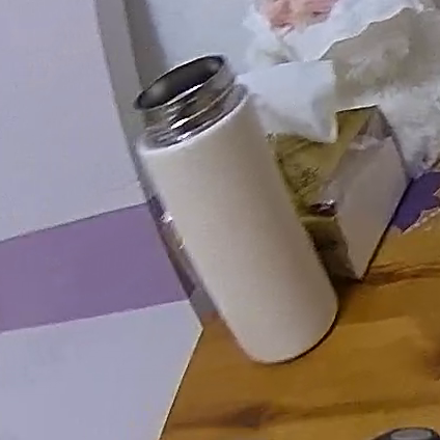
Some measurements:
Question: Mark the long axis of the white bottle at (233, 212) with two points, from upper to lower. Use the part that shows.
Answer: (174, 68) and (305, 351)

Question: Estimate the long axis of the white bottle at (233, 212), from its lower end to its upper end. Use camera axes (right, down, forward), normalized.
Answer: [-0.43, -0.80, -0.43]

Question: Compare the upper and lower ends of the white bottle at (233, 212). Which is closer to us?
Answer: Upper.

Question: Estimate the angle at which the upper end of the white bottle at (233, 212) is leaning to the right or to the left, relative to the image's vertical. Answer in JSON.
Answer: {"direction": "left", "degrees": 25}

